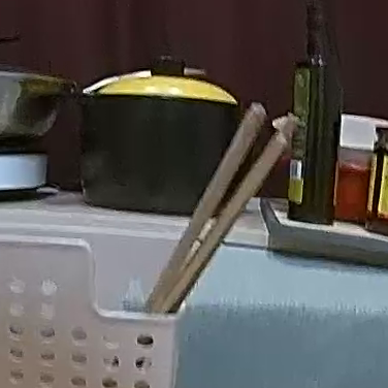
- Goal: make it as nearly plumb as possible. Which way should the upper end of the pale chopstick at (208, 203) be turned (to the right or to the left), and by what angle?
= Turn it 24 degrees left.
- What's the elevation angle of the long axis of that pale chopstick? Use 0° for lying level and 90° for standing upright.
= 53 degrees.
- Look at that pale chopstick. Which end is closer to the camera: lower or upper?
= Upper.
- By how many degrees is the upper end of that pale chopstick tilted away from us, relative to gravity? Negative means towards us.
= -31
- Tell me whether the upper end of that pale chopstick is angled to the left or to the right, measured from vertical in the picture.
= Right.
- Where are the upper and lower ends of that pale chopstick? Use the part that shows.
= (263, 105) and (153, 302)
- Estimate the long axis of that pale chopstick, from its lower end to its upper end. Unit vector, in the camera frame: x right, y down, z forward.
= [0.40, -0.75, -0.52]
